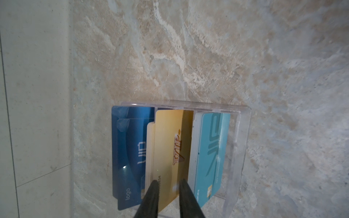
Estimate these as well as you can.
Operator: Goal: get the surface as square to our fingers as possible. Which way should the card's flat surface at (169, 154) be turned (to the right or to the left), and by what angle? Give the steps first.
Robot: Normal (right, down, forward): [0.62, 0.13, -0.77]
Fingers: [-0.06, -0.40, 0.91]
Result: Turn it left by 36 deg.
